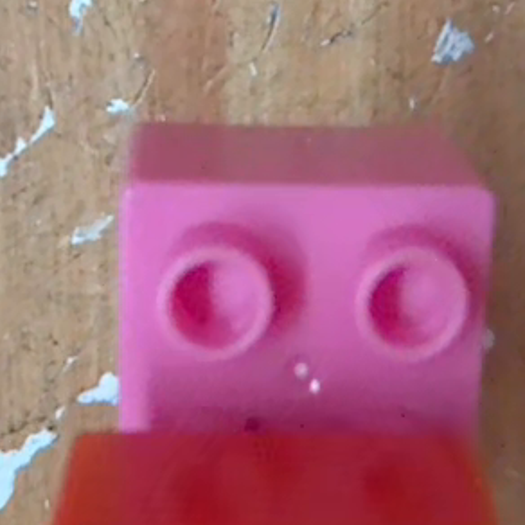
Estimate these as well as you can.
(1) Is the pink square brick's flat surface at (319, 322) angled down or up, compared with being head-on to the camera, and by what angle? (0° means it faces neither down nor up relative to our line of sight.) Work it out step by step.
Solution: Normal (right, down, forward): x=0.03, y=0.23, z=-0.97
Result: 16° down
